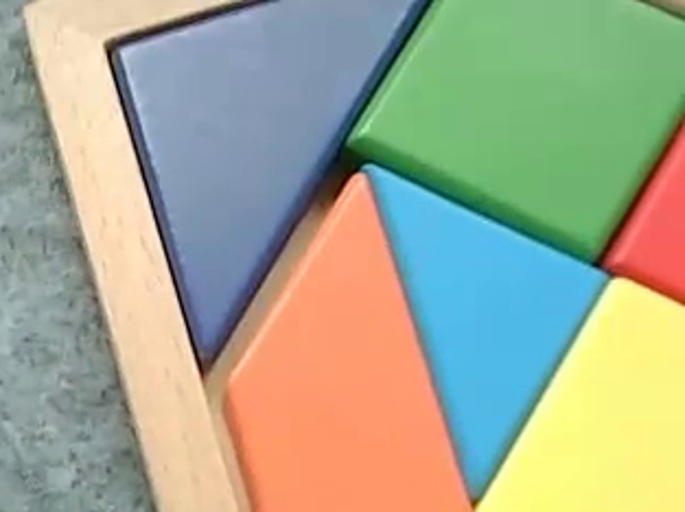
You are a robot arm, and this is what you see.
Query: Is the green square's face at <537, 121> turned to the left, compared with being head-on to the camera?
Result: No.
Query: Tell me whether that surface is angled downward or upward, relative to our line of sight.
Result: Upward.
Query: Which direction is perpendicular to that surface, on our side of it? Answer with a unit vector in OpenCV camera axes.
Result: x=0.17, y=-0.39, z=-0.91
